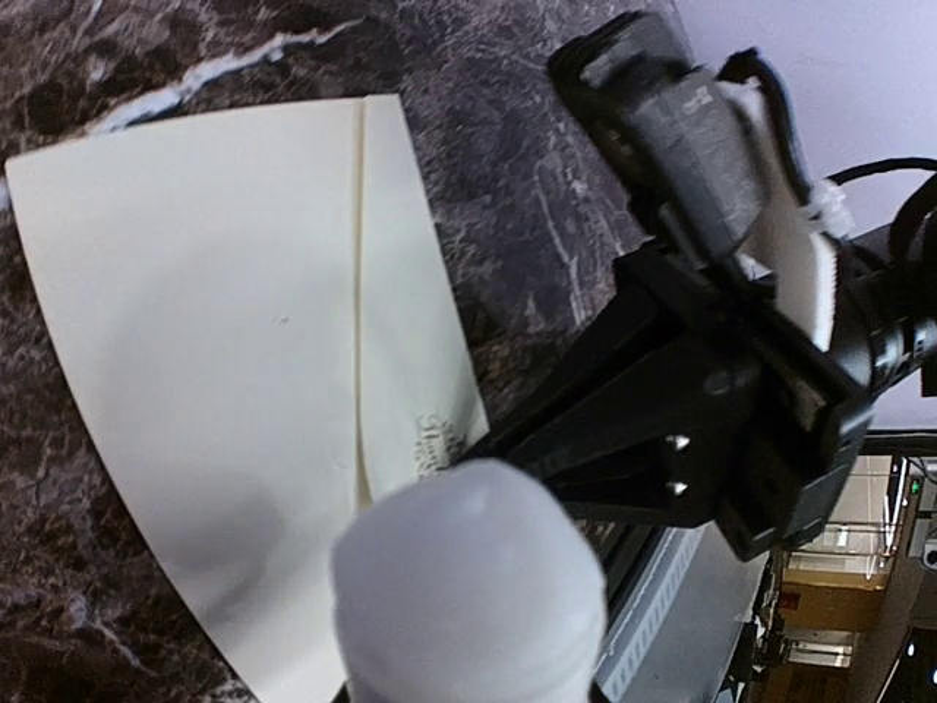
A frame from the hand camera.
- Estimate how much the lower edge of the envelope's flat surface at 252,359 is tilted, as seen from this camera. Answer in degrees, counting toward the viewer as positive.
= 2
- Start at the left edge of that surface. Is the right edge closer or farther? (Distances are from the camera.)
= farther
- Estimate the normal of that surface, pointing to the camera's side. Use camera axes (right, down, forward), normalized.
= x=0.74, y=-0.05, z=-0.67
